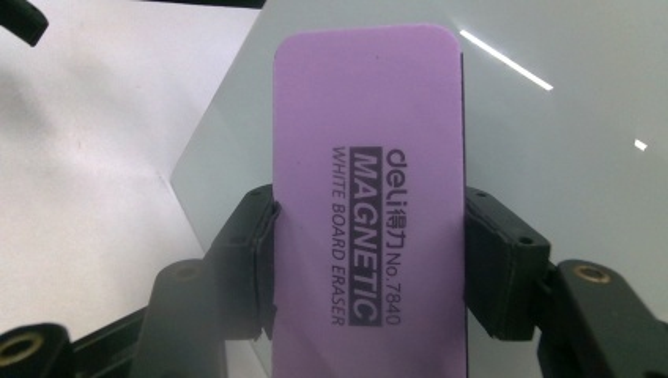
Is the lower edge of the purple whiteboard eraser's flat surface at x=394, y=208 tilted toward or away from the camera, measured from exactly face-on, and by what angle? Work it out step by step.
Normal (right, down, forward): [-0.16, -0.06, -0.99]
Result: 0 deg

